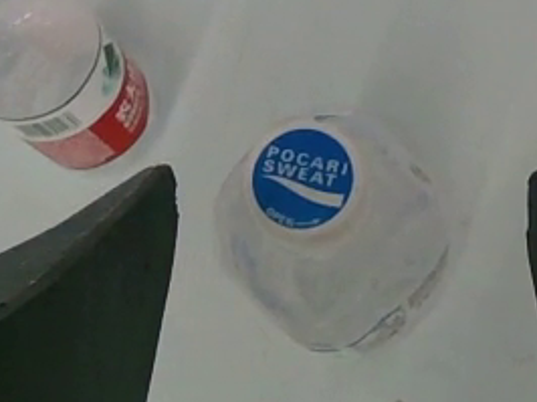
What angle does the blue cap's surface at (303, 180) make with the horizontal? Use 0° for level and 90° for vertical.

2 degrees

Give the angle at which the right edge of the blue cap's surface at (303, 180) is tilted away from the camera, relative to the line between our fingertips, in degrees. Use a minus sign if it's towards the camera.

-5

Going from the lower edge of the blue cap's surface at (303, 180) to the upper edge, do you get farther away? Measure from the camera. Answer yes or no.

yes

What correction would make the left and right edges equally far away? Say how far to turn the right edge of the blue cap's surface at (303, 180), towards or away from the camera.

turn it 9 degrees away from the camera

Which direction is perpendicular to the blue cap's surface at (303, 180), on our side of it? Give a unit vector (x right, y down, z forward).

[-0.20, -0.19, -0.96]

